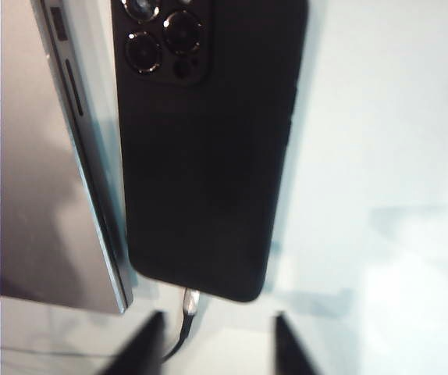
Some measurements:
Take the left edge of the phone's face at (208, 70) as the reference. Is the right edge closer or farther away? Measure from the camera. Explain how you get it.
Normal (right, down, forward): (-0.34, 0.35, -0.88)
Result: Closer.

